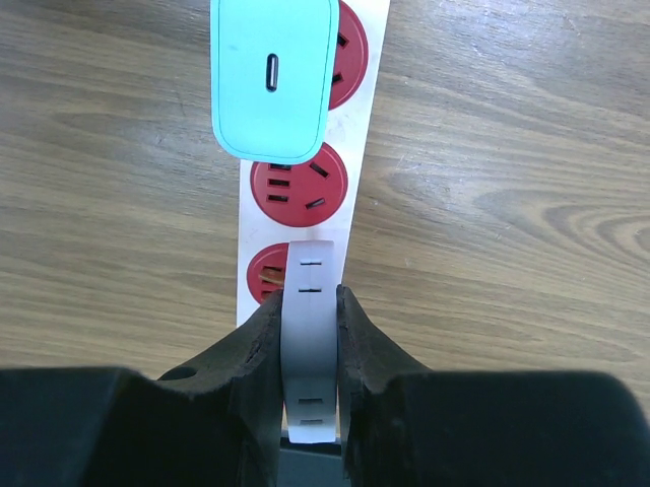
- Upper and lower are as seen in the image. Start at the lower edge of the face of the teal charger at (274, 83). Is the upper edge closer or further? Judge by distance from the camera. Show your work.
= Normal (right, down, forward): [-0.03, 0.49, -0.87]
Result: Closer.
